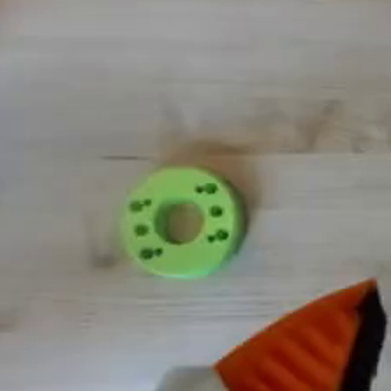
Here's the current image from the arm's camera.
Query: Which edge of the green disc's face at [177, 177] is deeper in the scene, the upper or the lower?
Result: upper
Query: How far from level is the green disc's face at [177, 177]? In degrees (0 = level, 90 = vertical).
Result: 2 degrees
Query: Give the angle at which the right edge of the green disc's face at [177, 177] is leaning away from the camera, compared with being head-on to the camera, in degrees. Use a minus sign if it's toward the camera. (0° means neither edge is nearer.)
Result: -22
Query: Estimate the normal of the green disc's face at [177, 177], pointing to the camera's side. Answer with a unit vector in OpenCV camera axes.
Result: [-0.34, -0.26, -0.90]
